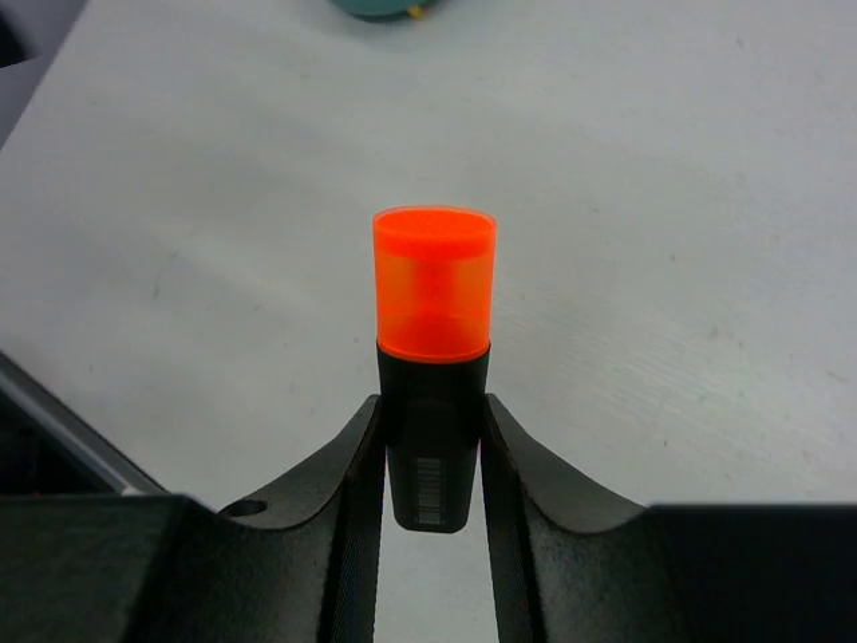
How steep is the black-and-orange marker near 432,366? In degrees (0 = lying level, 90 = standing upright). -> 38°
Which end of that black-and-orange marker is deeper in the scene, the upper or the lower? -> the lower end
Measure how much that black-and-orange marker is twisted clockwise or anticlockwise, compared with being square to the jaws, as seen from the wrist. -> 0°
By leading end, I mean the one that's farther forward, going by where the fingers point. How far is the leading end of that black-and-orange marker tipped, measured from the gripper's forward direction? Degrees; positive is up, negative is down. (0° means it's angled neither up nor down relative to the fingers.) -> 69
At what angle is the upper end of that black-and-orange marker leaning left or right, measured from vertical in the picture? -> 0°
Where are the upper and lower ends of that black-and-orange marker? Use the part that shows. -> 431,206 and 432,532
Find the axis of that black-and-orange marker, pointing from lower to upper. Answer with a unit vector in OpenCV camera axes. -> [-0.01, -0.88, -0.47]
